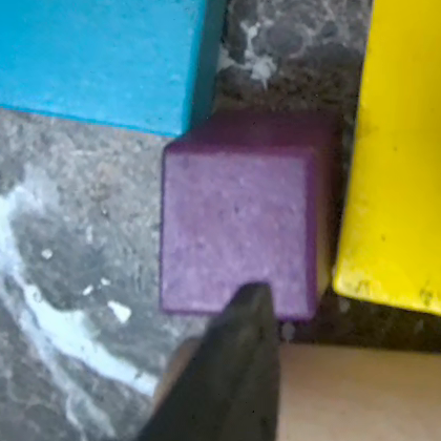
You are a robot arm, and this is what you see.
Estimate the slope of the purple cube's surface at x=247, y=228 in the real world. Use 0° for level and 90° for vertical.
1 degree

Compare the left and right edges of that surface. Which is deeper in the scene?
Left

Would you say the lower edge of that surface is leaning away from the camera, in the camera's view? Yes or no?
Yes

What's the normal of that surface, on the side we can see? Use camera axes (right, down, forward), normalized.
[-0.29, 0.32, -0.90]

